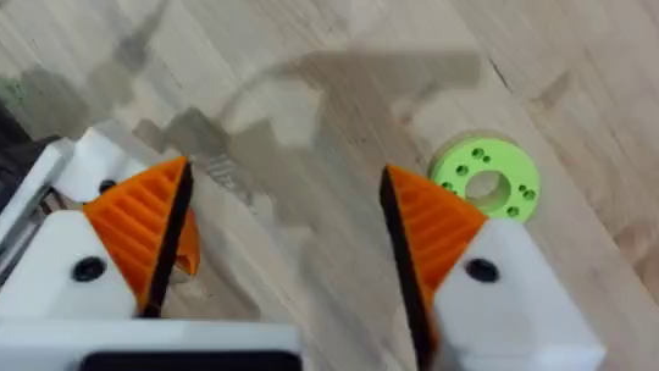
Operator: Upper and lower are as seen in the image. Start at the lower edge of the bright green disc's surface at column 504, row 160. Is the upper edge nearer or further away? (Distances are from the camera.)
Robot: Nearer
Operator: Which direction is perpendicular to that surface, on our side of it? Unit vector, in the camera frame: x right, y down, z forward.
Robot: [0.03, 0.25, -0.97]
